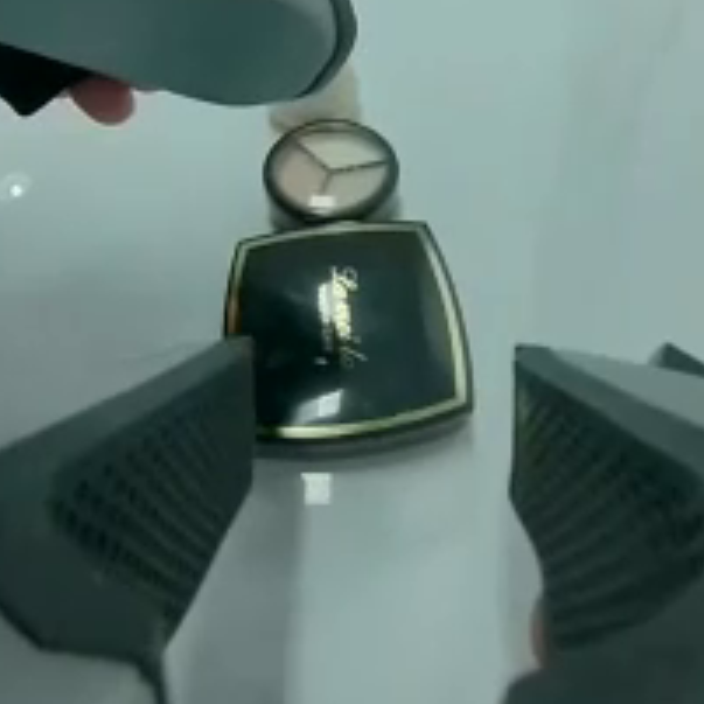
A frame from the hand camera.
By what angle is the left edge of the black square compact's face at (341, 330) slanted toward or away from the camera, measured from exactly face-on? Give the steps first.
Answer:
Normal (right, down, forward): [-0.04, -0.37, -0.93]
Result: away from the camera by 4°
